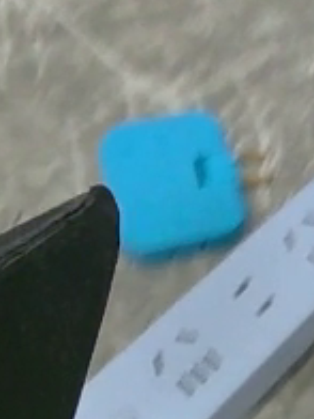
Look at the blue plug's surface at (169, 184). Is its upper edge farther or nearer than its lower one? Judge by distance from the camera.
farther

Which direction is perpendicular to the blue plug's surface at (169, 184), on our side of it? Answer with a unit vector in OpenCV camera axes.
(-0.03, -0.47, -0.88)

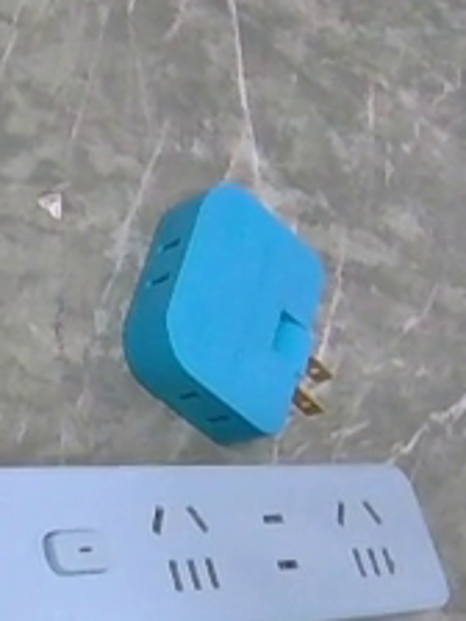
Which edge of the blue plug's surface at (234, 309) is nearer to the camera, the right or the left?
left

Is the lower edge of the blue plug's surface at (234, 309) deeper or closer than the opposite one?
closer

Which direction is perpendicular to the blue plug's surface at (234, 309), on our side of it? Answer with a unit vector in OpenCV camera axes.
(0.77, -0.25, -0.59)

